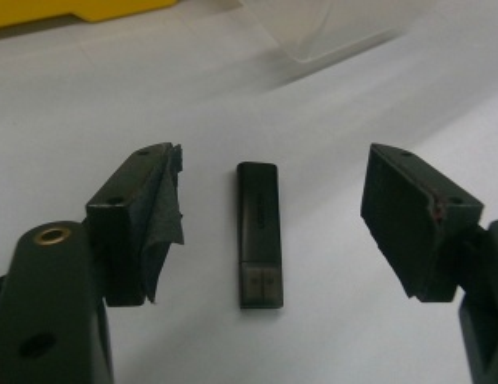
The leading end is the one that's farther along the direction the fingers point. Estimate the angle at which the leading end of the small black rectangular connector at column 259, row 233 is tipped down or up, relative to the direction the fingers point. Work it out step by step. Ends: upper column 258, row 162; lower column 261, row 308
Axis, lower to upper (right, down, forward): x=-0.01, y=-0.89, z=0.46
Fingers: x=0.02, y=-0.30, z=0.95
Result: 45° up
